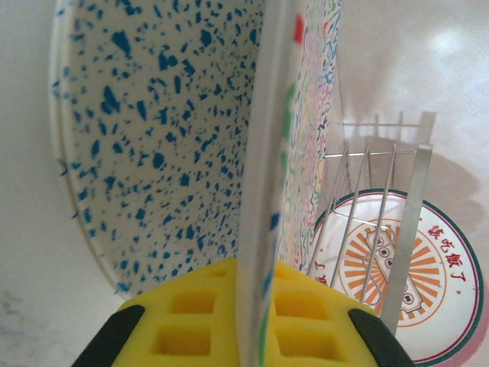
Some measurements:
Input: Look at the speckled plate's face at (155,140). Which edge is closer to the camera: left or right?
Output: Left
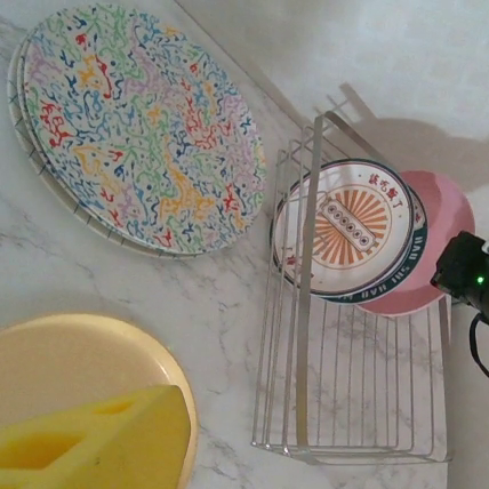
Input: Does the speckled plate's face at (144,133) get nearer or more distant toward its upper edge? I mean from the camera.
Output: More distant
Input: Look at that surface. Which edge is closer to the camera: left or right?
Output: Left
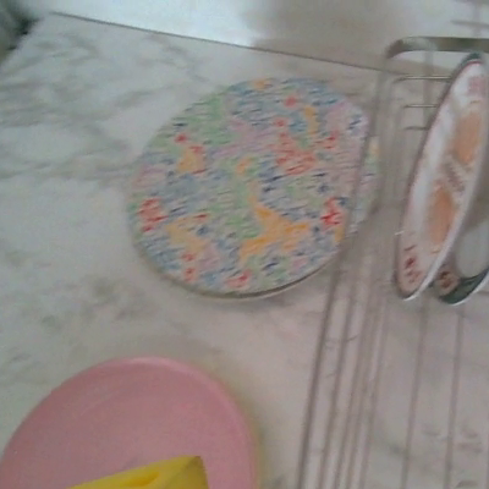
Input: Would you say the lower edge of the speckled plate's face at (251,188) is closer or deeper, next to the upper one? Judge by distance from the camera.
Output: Closer
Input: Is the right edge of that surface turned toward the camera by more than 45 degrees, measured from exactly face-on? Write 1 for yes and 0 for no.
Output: 0
